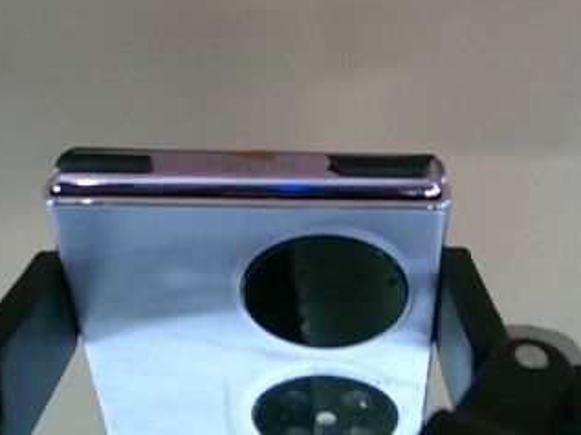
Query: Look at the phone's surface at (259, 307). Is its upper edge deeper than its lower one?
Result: No.
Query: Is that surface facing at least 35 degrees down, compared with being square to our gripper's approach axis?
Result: No.
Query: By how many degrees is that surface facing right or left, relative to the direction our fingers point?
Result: 3 degrees left.
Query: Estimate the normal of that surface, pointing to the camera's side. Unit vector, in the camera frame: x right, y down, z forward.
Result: x=-0.06, y=0.70, z=-0.71
